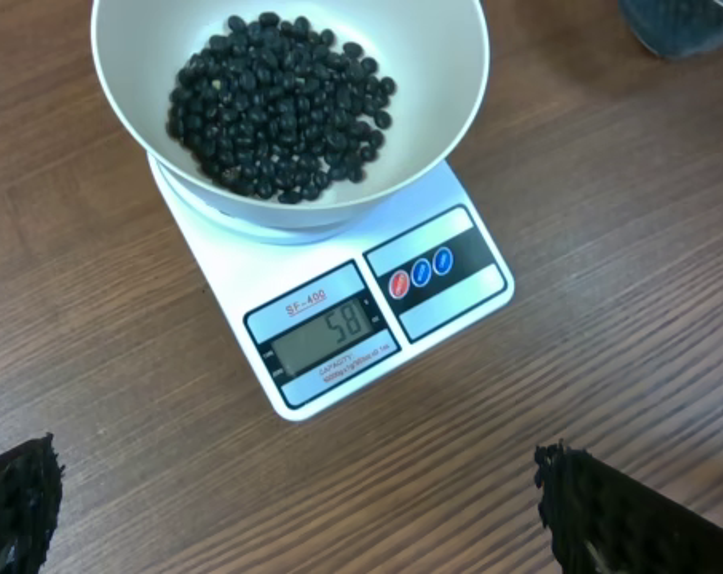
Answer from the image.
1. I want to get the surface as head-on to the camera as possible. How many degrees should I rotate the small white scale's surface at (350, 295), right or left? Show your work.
Normal (right, down, forward): (0.23, -0.15, -0.96)
Result: Turn it 12° left.
